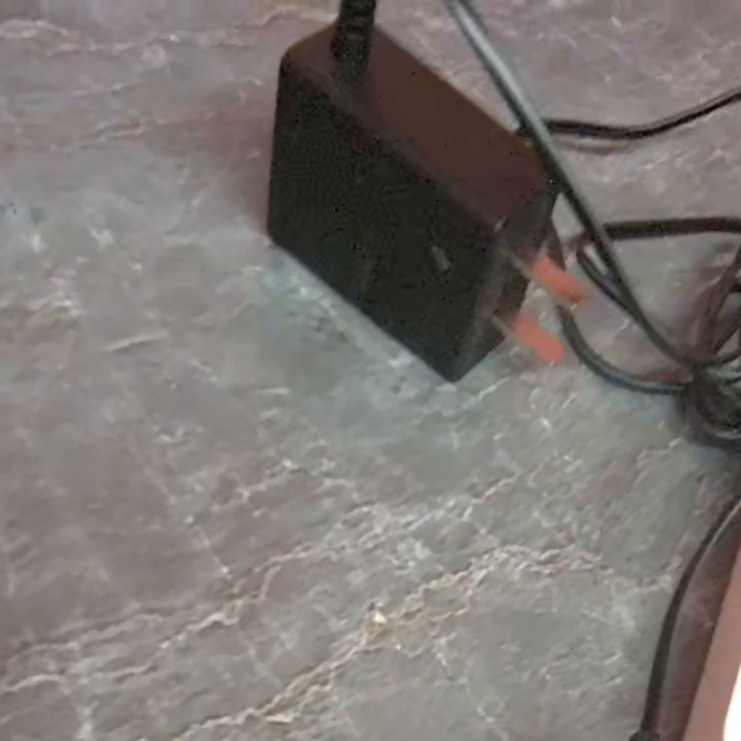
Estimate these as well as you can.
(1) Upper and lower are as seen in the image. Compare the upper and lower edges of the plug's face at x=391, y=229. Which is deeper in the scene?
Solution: Lower
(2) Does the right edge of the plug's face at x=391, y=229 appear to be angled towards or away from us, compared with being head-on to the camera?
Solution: Towards
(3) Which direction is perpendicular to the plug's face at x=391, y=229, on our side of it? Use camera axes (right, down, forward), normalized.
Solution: x=-0.57, y=0.45, z=-0.69
